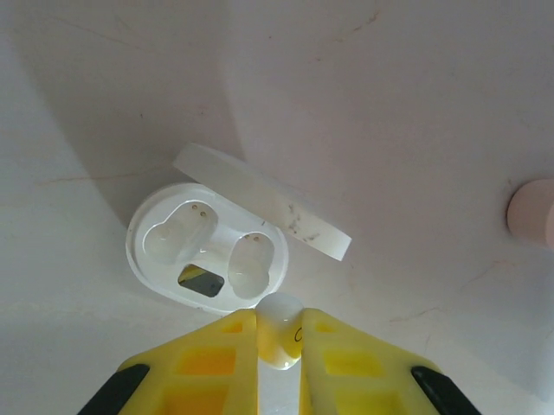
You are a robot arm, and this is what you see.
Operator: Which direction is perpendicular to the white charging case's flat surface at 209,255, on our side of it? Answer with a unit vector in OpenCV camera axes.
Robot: (0.37, 0.18, -0.91)
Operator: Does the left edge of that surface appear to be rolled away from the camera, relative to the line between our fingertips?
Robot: No
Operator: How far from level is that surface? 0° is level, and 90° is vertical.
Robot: 2 degrees
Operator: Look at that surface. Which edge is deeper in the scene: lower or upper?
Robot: The lower edge
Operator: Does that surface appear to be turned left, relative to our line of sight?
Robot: No
